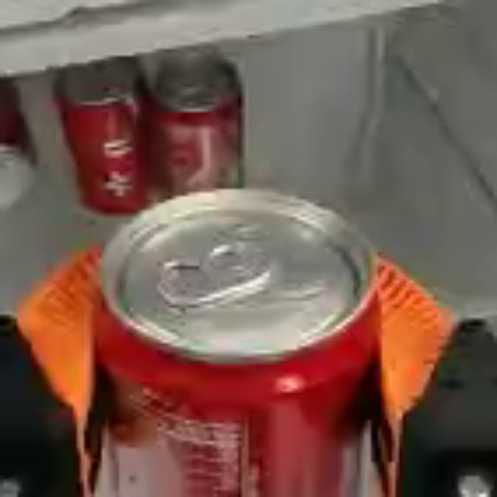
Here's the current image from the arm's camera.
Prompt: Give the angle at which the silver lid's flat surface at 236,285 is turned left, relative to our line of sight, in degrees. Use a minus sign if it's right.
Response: 1

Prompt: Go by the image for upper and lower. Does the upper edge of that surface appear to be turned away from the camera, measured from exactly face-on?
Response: Yes.

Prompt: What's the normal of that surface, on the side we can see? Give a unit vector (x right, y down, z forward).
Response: (0.00, -0.78, -0.63)

